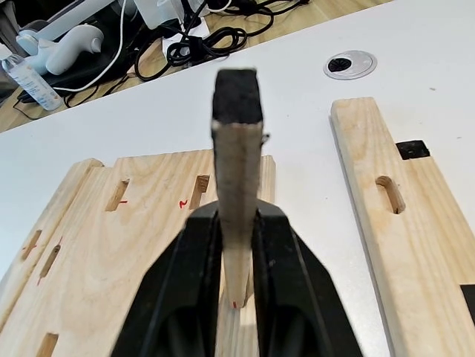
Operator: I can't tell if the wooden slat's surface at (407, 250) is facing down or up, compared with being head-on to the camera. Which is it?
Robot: up
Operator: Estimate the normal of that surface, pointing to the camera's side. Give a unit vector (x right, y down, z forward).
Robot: [-0.20, -0.58, -0.79]
